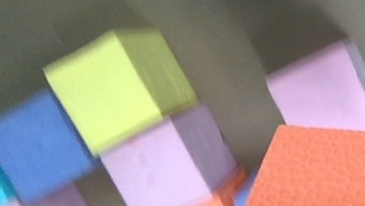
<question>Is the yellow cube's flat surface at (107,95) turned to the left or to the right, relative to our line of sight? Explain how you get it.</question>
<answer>Normal (right, down, forward): [-0.42, 0.17, -0.89]
Result: left</answer>
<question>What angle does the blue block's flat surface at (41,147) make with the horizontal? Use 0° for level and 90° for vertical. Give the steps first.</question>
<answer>Normal (right, down, forward): [-0.44, 0.21, -0.87]
Up: [-0.43, 0.19, -0.88]
Result: 2°</answer>
